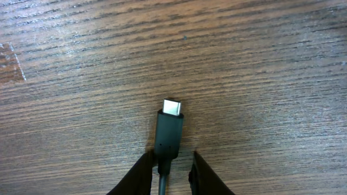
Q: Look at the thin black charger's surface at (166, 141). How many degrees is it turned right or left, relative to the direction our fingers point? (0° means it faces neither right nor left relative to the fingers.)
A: Left by 3 degrees
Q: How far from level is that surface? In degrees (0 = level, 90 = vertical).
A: 2 degrees
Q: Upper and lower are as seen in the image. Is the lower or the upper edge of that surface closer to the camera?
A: Upper
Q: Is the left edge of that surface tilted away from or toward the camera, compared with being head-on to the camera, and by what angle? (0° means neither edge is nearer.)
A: Away by 6 degrees
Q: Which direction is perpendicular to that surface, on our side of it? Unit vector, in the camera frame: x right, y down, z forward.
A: x=-0.06, y=0.36, z=-0.93
